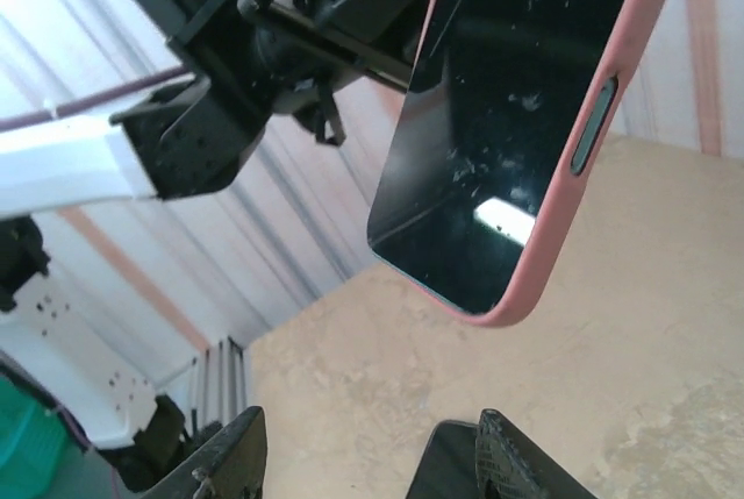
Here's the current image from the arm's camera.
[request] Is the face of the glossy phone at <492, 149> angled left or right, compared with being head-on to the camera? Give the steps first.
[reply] Normal (right, down, forward): (-0.83, -0.13, -0.55)
Result: left
